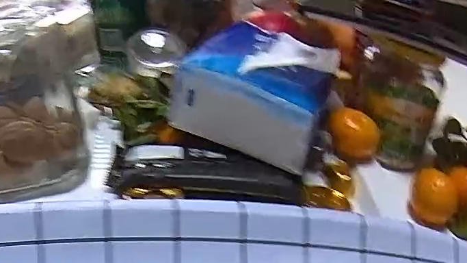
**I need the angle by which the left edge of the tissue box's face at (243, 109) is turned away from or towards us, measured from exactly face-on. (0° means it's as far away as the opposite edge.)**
17 deg away

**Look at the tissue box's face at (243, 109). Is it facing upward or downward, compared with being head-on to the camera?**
Down

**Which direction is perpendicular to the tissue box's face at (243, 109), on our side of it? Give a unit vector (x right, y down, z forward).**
(-0.29, 0.38, -0.88)

